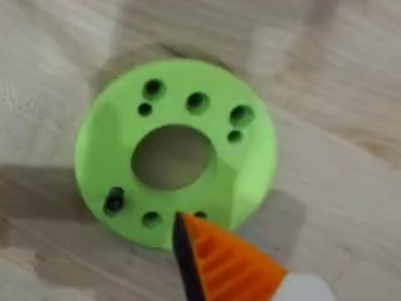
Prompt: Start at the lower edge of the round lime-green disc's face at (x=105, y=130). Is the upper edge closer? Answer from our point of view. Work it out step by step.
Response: Normal (right, down, forward): (0.16, 0.26, -0.95)
Result: yes

